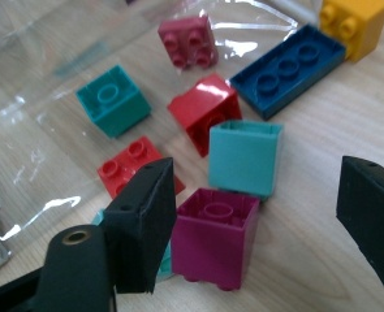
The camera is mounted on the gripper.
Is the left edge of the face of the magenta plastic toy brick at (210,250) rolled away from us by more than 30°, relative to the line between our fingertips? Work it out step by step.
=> Normal (right, down, forward): (-0.37, 0.22, -0.90)
Line between the fingertips: (0.99, 0.01, -0.14)
Result: no
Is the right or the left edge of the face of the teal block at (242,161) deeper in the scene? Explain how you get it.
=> Normal (right, down, forward): (-0.36, 0.25, -0.90)
Result: left
